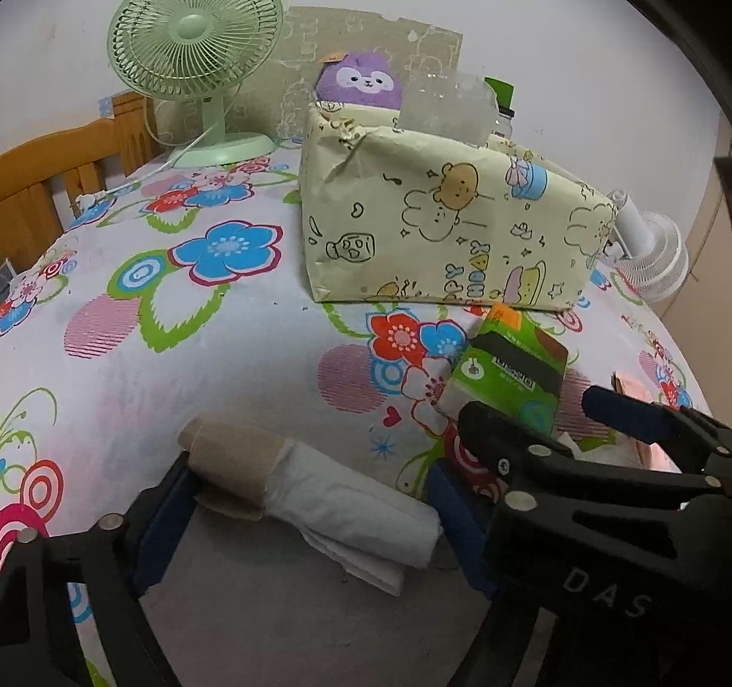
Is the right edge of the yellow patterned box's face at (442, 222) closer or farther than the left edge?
farther
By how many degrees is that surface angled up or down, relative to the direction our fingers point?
down by 40 deg
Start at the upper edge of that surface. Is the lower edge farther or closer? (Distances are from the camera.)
farther
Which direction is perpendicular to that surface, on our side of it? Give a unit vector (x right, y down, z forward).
[0.15, 0.77, -0.62]
